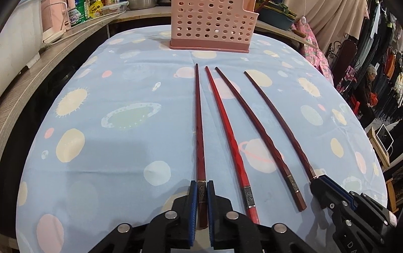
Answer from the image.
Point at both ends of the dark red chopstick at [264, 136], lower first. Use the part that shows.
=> [303, 210] and [215, 67]
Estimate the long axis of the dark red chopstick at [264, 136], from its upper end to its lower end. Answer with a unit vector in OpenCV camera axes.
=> x=0.32, y=0.74, z=-0.59
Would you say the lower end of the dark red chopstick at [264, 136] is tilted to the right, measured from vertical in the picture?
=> yes
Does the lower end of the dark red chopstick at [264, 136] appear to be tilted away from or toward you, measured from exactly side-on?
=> toward me
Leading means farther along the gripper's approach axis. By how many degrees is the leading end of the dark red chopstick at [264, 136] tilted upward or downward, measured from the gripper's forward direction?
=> upward by 43°
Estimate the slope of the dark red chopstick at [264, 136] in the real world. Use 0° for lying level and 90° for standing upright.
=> 0°
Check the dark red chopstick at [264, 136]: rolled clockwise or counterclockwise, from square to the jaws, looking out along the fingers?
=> counterclockwise
